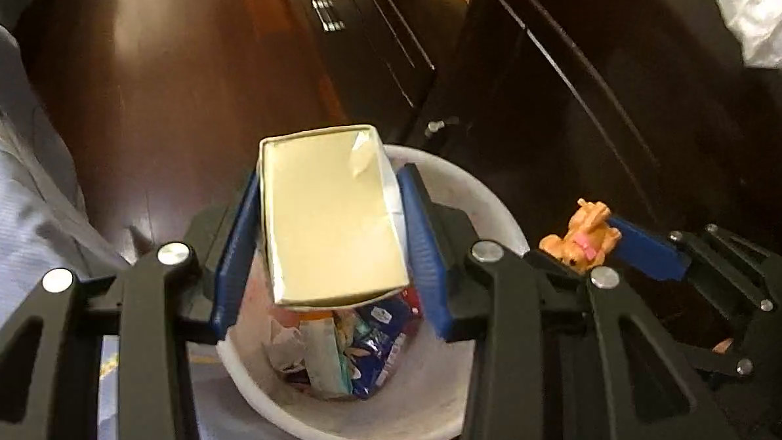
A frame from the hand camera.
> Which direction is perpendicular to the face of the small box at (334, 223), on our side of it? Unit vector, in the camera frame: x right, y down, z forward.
(0.20, -0.33, -0.93)
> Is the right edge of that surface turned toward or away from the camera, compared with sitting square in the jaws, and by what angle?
away from the camera by 3 degrees
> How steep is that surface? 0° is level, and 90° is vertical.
4 degrees
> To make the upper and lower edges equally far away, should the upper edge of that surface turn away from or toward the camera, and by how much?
turn it toward the camera by 18 degrees
